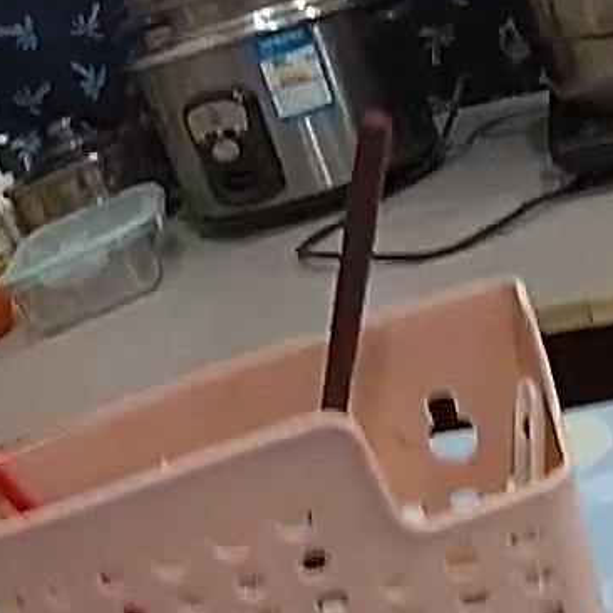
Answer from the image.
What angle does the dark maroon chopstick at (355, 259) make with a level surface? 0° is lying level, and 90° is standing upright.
63 degrees
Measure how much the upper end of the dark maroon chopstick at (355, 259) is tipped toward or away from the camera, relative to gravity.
9 degrees toward the camera
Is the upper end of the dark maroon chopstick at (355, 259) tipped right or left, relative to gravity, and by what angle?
26 degrees right
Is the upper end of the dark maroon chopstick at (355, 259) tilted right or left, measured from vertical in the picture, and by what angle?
9 degrees right
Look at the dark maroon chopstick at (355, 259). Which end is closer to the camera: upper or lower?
the upper end
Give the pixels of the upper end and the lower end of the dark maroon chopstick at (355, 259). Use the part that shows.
(380, 109) and (332, 410)
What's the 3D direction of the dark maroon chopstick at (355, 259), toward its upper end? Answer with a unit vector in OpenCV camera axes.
(0.11, -0.90, -0.42)
